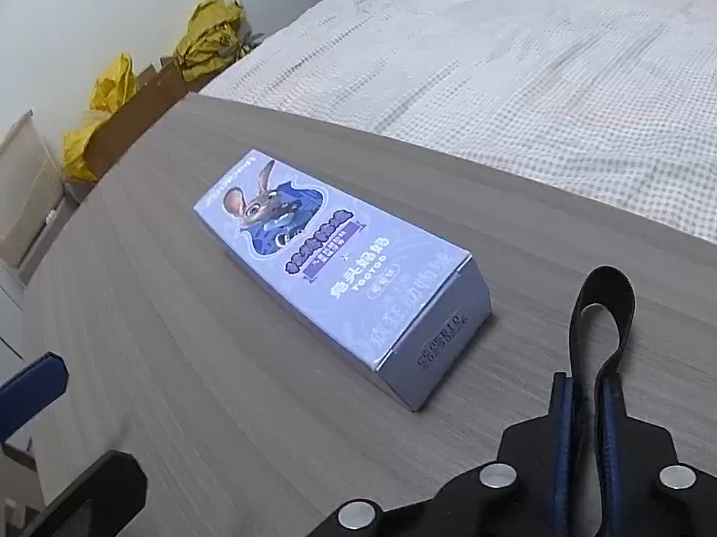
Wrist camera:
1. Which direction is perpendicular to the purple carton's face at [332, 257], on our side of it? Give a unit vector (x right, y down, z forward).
[-0.42, -0.59, -0.69]
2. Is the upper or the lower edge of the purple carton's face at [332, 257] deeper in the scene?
the upper edge
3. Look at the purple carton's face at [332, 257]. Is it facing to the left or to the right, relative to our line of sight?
to the left
